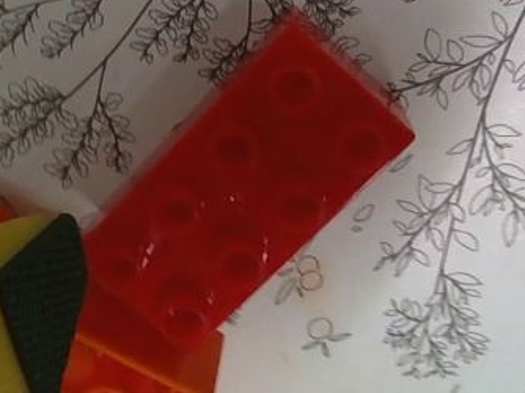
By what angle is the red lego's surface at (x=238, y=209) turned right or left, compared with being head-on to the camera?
Left by 7°.
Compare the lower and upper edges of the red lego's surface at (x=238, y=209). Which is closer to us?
The upper edge.
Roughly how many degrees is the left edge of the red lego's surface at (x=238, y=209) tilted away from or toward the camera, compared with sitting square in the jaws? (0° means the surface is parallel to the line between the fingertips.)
0°.
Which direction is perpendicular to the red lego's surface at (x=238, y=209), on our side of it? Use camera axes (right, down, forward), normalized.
(-0.07, 0.45, -0.89)
